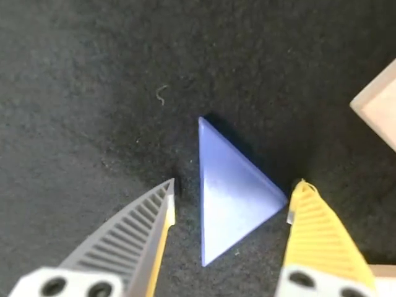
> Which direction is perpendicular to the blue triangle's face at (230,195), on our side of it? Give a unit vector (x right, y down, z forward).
[0.10, 0.37, -0.93]
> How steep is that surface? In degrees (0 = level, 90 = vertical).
6°.
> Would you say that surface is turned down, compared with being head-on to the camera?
Yes.
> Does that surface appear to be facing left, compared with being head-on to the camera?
No.
